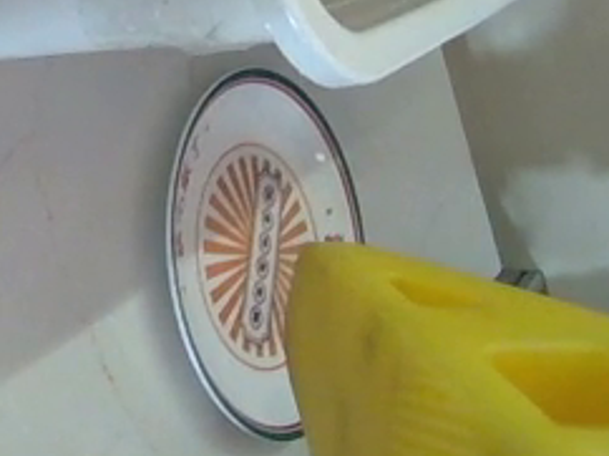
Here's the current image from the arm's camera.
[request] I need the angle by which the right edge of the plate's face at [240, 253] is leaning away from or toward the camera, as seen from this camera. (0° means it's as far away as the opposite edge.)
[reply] 56° away.
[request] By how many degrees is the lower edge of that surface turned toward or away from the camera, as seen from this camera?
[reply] 2° toward.
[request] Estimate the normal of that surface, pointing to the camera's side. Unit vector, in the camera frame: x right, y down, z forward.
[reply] (0.86, -0.05, -0.50)
